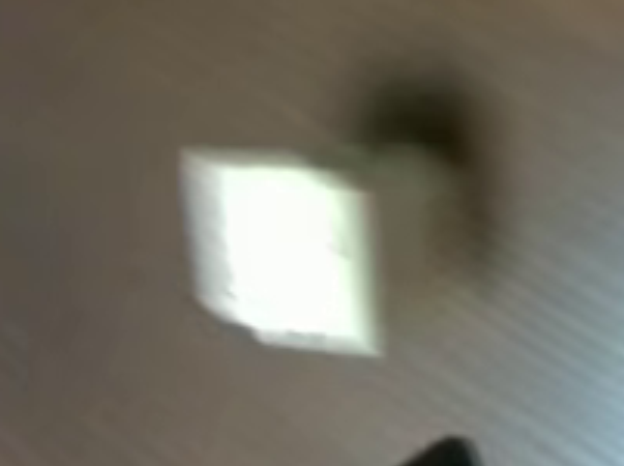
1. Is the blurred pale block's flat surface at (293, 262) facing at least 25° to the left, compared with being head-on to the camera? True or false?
true
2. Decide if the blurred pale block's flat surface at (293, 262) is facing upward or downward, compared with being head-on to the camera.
downward
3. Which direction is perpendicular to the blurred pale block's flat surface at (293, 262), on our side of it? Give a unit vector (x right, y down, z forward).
[-0.69, 0.18, -0.70]
